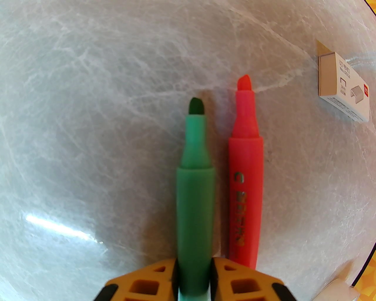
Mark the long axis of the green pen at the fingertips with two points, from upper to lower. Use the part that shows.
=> <195, 98> and <193, 300>
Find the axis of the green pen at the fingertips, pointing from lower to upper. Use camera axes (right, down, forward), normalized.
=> x=0.00, y=-1.00, z=-0.02
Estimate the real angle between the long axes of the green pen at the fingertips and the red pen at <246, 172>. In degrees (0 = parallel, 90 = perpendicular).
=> 4°
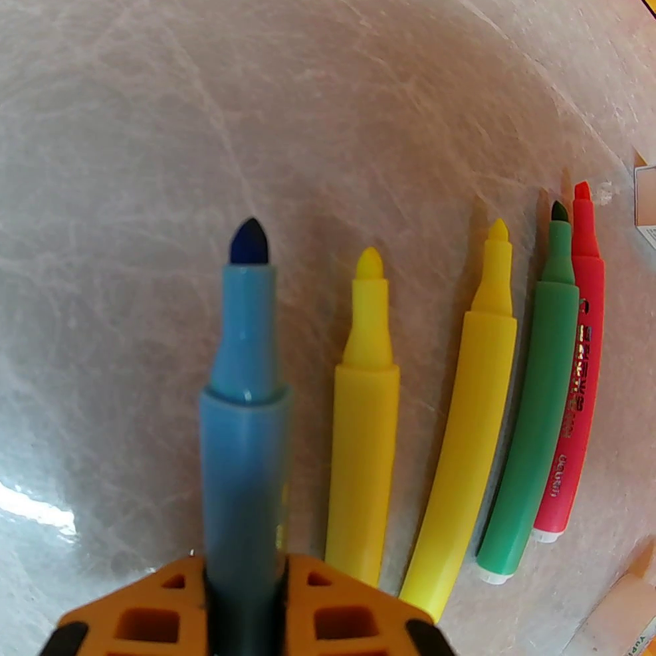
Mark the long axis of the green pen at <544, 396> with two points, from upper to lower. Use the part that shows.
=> <558, 201> and <488, 582>
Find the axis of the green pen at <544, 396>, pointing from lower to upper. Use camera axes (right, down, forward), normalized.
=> x=0.13, y=-0.99, z=-0.02
